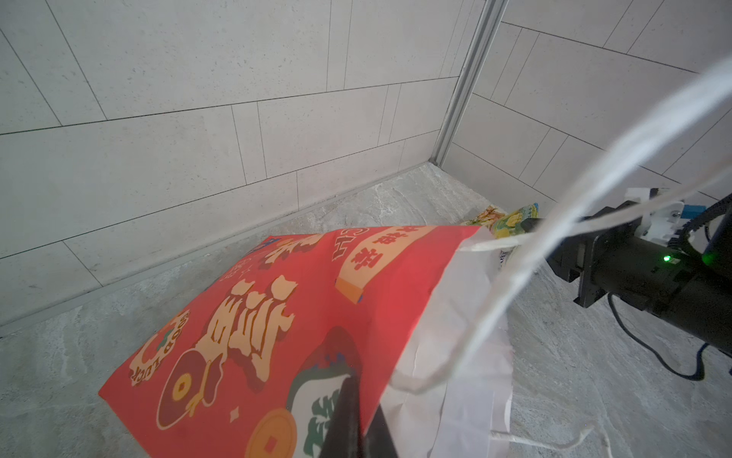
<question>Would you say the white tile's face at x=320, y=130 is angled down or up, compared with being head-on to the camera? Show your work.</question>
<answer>Normal (right, down, forward): [0.64, 0.56, -0.52]
Result: down</answer>
